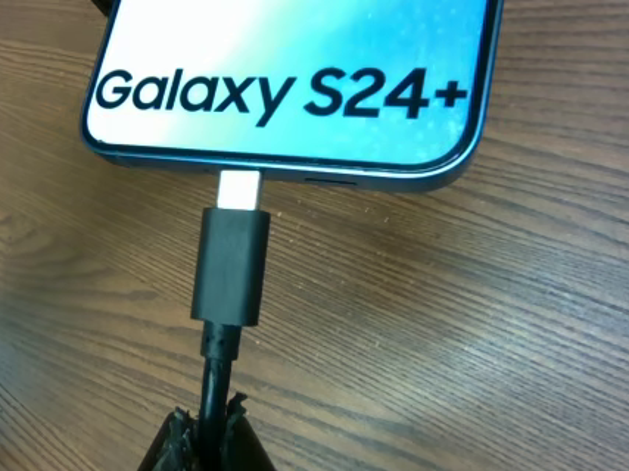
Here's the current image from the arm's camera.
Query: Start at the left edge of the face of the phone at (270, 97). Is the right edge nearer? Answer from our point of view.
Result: yes
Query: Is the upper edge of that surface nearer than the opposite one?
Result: no
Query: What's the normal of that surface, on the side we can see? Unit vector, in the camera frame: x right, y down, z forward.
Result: x=-0.12, y=-0.26, z=-0.96
